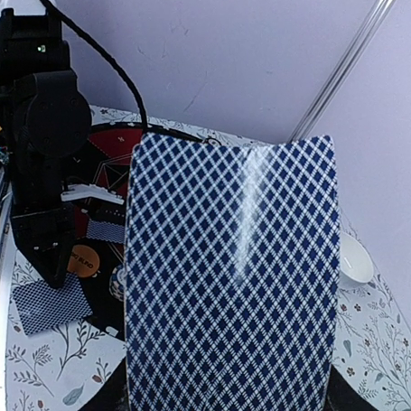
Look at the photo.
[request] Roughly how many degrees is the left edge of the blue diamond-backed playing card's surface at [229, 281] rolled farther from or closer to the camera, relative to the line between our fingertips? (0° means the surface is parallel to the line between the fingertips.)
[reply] 1° closer
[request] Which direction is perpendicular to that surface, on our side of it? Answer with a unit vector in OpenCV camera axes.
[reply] x=-0.04, y=-0.35, z=-0.94
